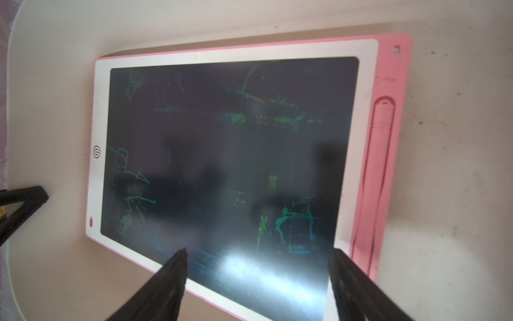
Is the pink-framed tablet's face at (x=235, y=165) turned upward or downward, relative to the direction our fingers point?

Up.

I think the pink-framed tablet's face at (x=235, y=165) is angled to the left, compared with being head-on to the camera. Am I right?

Yep.

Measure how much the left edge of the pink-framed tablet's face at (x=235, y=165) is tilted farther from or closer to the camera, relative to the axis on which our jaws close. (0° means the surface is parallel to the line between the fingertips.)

Farther by 19°.

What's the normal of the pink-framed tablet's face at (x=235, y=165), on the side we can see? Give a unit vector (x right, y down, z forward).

[-0.33, 0.03, -0.94]

